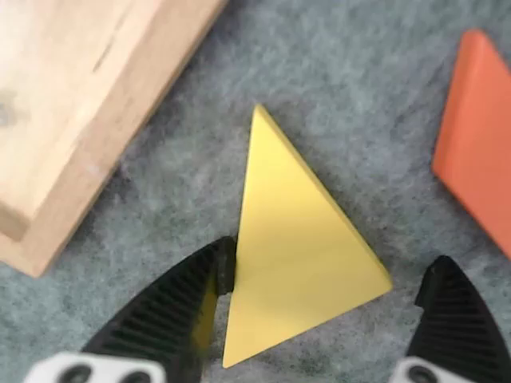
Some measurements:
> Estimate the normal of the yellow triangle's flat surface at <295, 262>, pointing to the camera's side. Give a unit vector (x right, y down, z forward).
(-0.12, 0.41, -0.90)
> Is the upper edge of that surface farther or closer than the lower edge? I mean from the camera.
Closer
